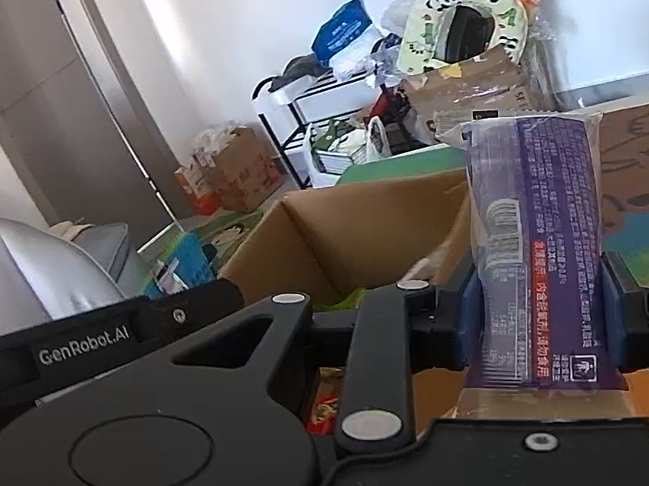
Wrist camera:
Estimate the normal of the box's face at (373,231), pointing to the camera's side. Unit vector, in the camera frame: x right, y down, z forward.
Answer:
(-0.49, 0.60, -0.64)
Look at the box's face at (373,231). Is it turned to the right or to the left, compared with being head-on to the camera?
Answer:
to the left
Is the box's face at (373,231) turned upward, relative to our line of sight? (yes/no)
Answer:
no
